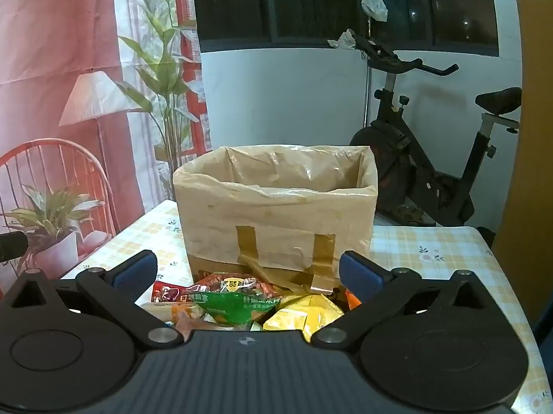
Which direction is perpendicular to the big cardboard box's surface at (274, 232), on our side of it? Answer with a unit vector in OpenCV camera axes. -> (-0.28, 0.46, -0.85)
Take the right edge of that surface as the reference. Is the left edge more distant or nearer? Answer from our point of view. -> more distant
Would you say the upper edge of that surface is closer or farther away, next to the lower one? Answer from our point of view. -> closer
